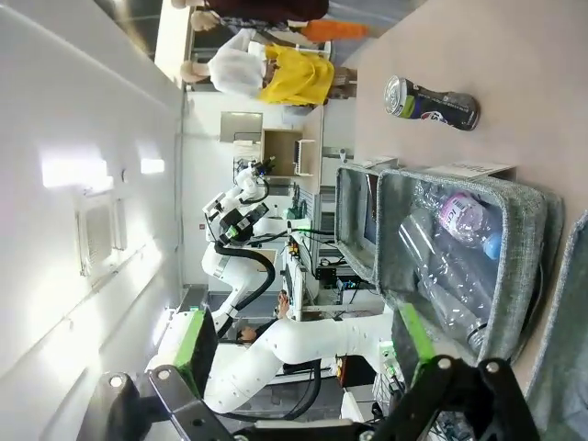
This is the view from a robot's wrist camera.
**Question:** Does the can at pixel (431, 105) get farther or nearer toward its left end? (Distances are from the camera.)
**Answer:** nearer

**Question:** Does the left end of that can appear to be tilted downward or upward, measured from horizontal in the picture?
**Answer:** upward

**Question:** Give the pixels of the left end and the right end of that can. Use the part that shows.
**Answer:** (384, 96) and (479, 116)

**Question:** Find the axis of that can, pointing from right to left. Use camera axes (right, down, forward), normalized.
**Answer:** (-1.00, -0.07, -0.07)

